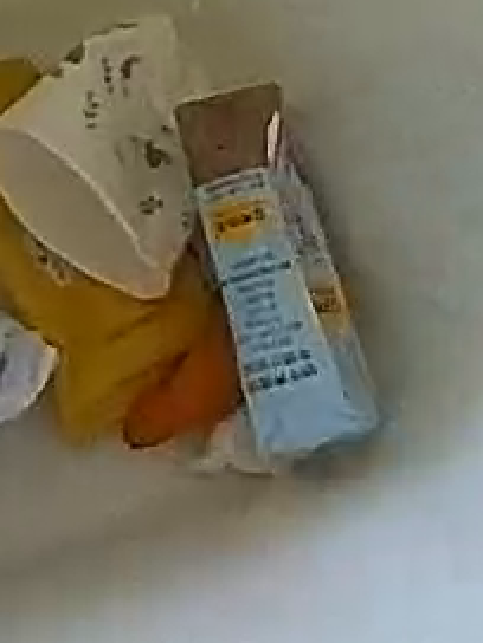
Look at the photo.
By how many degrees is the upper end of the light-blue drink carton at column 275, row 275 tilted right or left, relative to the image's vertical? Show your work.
Ends: upper column 226, row 90; lower column 325, row 458
Result: 15 degrees left.

